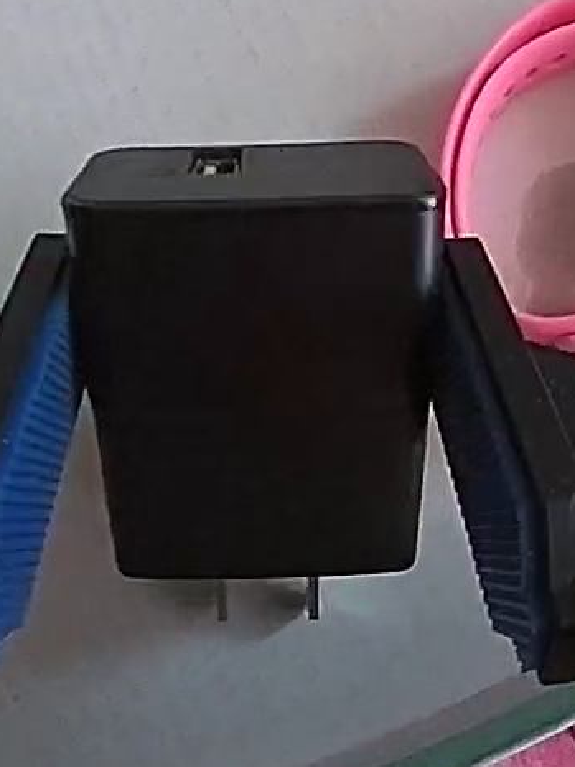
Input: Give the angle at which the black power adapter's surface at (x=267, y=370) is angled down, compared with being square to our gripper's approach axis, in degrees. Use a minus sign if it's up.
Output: -3
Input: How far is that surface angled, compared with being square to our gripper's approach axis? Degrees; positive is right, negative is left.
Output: -1
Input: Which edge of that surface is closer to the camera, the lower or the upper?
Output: Upper.
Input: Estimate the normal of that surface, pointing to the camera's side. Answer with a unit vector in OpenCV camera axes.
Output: x=0.02, y=0.56, z=-0.83
